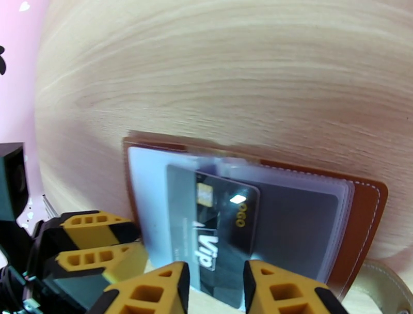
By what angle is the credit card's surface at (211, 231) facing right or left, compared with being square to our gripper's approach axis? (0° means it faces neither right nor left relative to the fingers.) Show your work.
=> Normal (right, down, forward): x=-0.58, y=0.16, z=-0.80
Fingers: x=0.03, y=-0.44, z=0.90
Result: Left by 35 deg.
